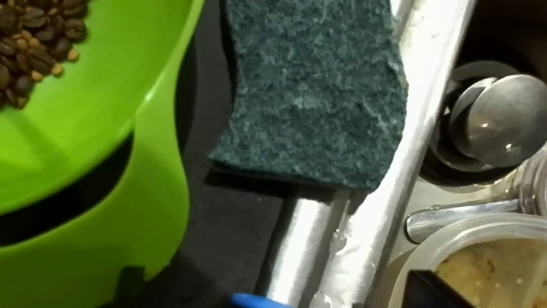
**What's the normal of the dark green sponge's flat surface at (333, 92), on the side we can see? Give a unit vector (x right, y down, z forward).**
[-0.08, -0.15, -0.99]

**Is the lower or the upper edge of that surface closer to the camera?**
Lower.

